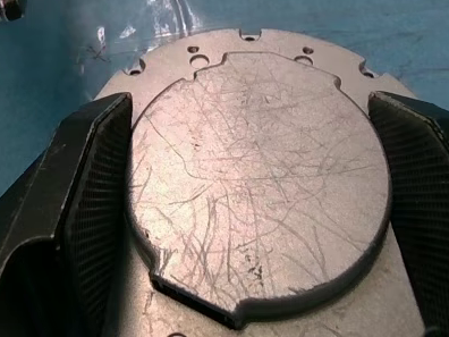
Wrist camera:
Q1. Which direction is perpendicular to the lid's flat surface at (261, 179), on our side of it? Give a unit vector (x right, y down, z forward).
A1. [0.01, -0.53, -0.85]

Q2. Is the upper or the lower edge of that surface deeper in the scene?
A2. The upper edge.

